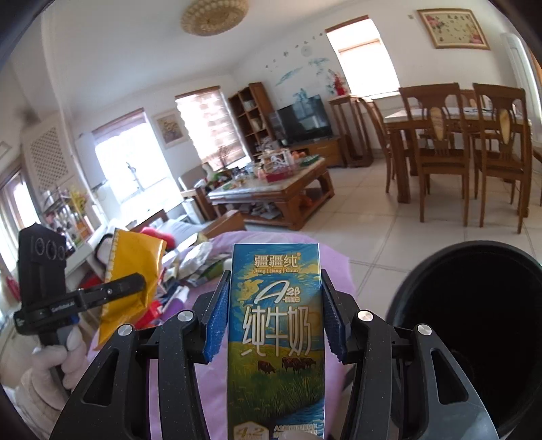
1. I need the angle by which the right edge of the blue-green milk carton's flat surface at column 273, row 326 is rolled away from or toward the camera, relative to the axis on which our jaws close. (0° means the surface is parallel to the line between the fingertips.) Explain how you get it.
Normal (right, down, forward): x=-0.01, y=-0.54, z=-0.84
Line between the fingertips: x=1.00, y=0.00, z=0.00
Result: Toward by 1 degree.
